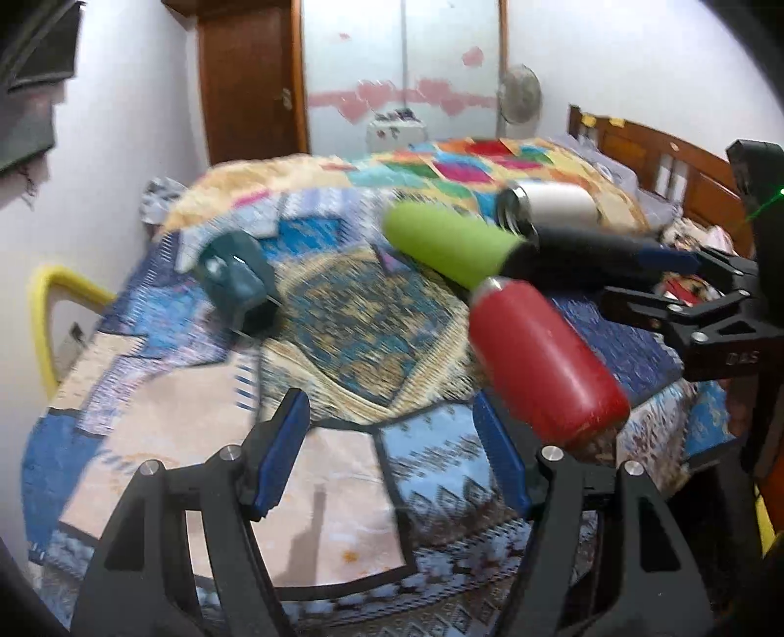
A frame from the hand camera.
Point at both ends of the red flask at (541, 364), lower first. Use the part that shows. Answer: (596, 446) and (480, 284)
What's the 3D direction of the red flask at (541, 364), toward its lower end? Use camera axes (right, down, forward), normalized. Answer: (0.20, 0.59, -0.78)
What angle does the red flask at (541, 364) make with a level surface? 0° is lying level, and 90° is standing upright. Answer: 1°
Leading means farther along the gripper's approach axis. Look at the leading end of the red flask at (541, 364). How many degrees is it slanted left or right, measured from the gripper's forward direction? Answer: left by 12°
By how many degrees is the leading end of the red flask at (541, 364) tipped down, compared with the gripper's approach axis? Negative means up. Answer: -21
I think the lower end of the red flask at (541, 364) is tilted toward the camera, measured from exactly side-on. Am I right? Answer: yep
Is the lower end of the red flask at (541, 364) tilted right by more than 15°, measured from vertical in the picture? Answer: yep
